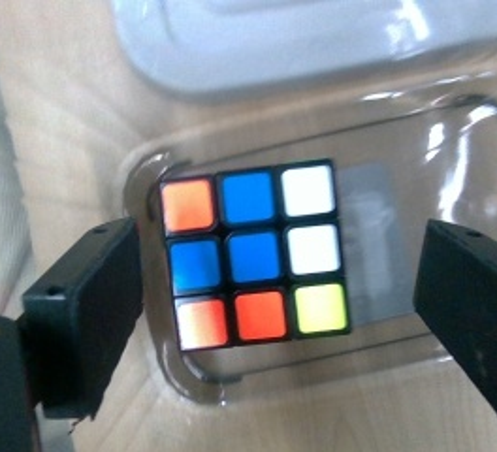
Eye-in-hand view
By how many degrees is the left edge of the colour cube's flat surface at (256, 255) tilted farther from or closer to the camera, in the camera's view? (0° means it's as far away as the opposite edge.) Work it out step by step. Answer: Normal (right, down, forward): (-0.03, 0.03, -1.00)
Result: 0°
